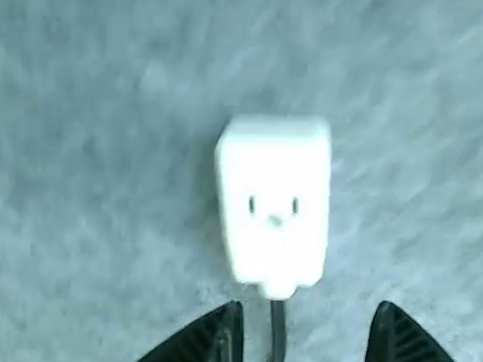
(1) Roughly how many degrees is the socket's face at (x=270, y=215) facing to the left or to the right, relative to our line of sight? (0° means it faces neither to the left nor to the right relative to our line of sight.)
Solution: left by 4 degrees
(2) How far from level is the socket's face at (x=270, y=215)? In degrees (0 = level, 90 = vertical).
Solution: 2 degrees
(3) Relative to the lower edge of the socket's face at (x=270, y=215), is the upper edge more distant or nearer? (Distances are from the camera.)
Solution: nearer
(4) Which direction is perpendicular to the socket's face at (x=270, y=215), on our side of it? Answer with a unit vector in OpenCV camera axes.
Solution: [-0.11, 0.45, -0.88]
